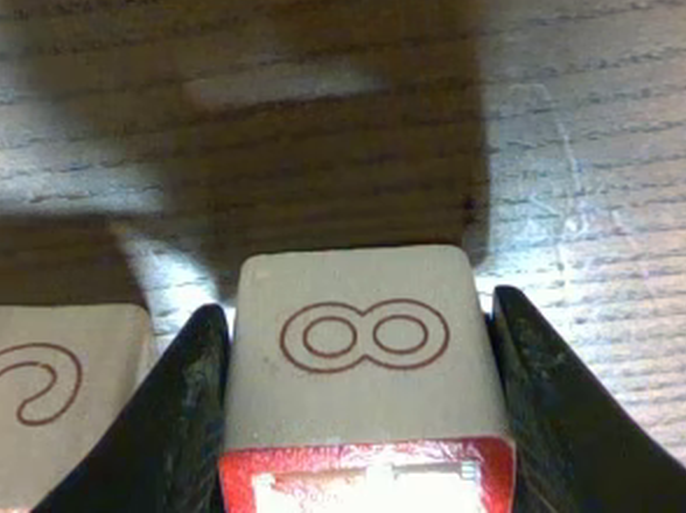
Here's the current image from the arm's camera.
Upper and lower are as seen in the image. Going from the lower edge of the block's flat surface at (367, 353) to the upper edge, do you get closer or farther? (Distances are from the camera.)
farther
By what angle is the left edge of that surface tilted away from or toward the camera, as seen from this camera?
3° away
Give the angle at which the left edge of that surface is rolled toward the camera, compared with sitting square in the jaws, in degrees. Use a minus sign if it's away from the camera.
-4
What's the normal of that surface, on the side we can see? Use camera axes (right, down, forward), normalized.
[-0.06, -0.74, -0.67]
